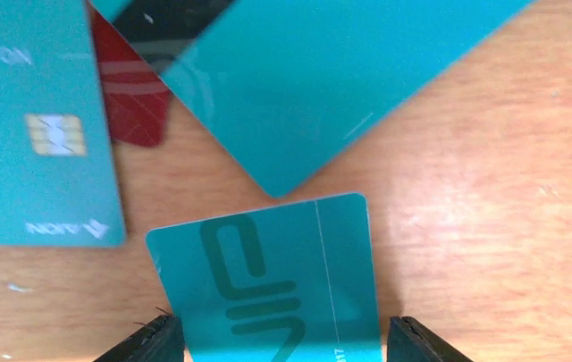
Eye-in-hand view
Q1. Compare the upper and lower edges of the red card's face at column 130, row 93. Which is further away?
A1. the lower edge

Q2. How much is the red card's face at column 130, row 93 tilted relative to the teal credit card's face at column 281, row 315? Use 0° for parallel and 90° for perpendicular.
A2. 1 deg

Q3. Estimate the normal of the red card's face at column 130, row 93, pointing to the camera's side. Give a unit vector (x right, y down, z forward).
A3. (0.02, 0.35, -0.94)

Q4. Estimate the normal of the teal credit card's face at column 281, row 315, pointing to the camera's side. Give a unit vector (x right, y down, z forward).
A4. (0.02, 0.33, -0.94)

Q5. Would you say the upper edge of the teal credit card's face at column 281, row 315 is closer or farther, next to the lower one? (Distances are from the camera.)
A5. closer

